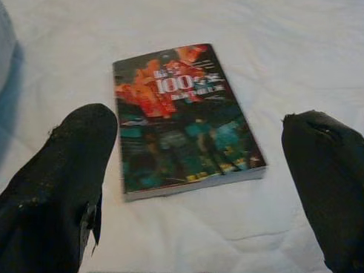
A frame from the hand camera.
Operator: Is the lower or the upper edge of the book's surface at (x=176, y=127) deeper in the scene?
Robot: The upper edge
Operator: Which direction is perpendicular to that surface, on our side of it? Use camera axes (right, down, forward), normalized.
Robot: x=-0.03, y=-0.58, z=-0.81
